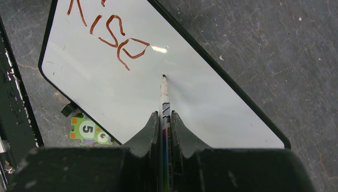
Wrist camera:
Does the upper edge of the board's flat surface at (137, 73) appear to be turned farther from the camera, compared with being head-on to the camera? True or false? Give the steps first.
Normal (right, down, forward): (-0.35, 0.50, -0.79)
Result: False
